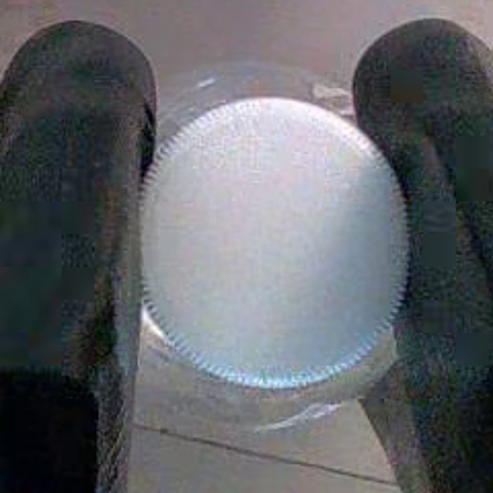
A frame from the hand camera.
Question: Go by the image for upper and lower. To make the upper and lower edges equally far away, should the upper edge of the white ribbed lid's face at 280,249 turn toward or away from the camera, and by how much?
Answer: turn it away from the camera by 2°

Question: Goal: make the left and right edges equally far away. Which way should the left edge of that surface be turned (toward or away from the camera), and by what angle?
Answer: turn it away from the camera by 3°

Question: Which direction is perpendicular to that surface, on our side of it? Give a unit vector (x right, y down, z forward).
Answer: x=0.02, y=0.03, z=-1.00

